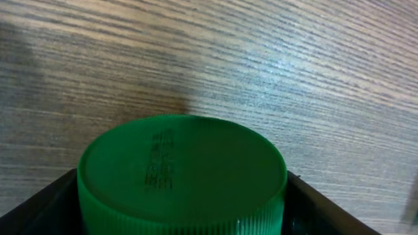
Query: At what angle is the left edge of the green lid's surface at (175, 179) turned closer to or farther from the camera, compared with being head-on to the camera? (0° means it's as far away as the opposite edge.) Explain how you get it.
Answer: Normal (right, down, forward): (0.06, -0.88, -0.48)
Result: Closer to the camera by 1°.
